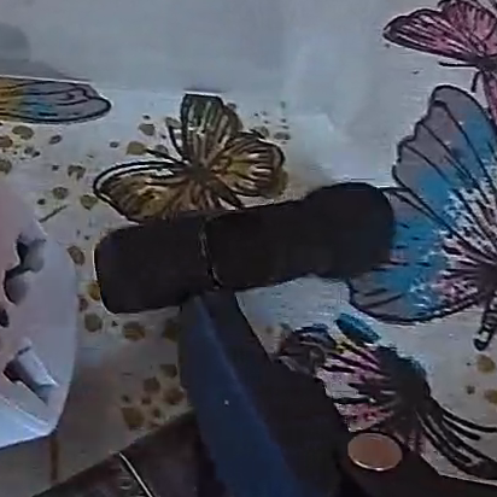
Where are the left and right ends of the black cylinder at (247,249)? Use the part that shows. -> (96,276) and (397,217)
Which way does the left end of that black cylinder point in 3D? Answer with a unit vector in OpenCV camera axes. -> (-0.98, 0.18, -0.11)
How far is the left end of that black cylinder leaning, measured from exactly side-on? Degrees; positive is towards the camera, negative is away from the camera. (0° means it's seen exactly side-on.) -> 7
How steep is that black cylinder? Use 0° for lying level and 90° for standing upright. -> 7 deg.
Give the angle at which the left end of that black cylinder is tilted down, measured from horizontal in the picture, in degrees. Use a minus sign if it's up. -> 11
